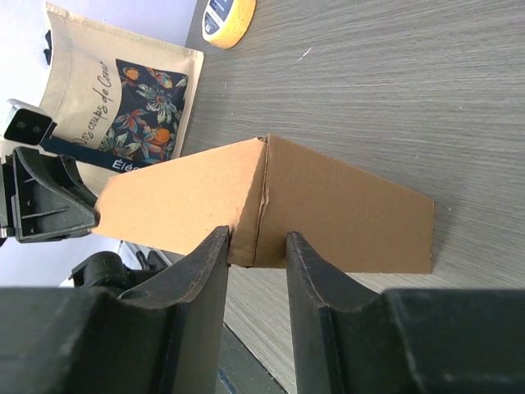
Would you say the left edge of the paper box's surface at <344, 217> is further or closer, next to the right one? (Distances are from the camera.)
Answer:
closer
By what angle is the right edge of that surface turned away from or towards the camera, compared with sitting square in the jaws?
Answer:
away by 39 degrees
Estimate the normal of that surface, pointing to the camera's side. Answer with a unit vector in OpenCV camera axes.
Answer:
[0.63, 0.00, -0.78]
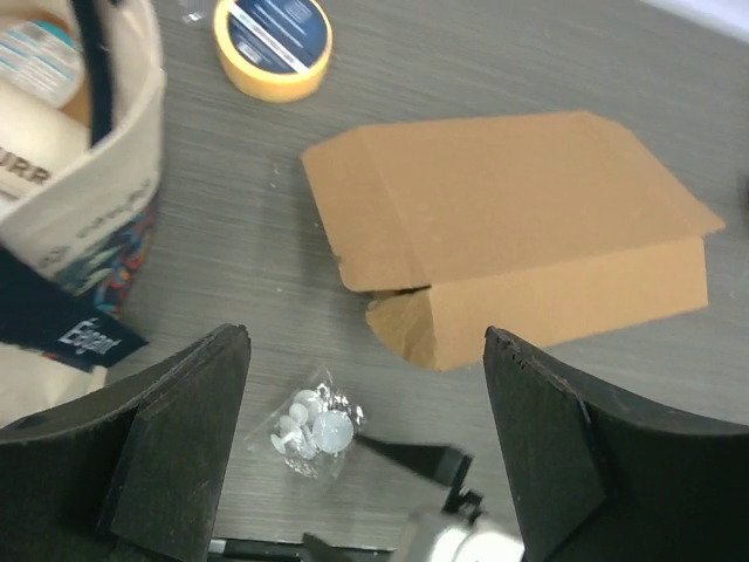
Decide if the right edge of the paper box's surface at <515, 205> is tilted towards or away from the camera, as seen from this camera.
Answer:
away
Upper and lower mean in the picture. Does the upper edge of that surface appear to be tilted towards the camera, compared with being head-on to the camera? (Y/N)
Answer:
N
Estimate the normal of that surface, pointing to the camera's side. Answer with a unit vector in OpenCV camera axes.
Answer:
[0.16, -0.58, -0.80]
